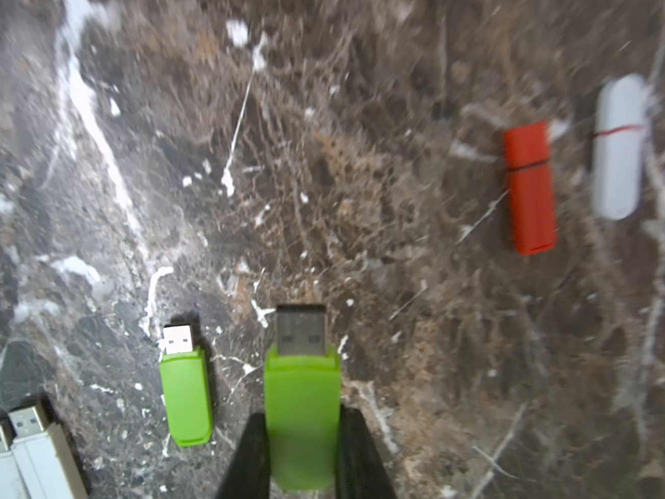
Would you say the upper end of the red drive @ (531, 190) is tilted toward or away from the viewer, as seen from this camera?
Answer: toward
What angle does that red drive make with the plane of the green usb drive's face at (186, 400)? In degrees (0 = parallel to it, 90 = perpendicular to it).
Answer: 1°
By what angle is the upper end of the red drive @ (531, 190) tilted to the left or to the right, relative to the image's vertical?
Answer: left by 6°
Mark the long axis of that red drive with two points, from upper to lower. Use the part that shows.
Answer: (524, 125) and (538, 254)
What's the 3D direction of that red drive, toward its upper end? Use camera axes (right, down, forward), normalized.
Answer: [-0.21, -0.95, -0.24]
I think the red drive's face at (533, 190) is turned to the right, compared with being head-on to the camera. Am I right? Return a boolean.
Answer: true
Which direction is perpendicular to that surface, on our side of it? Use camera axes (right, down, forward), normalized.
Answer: [0.13, 0.20, -0.97]
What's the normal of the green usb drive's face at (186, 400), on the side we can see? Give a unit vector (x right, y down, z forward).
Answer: [0.19, 0.21, -0.96]
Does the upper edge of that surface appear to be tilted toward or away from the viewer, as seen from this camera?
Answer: toward
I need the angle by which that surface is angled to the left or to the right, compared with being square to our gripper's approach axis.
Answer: right by 7°
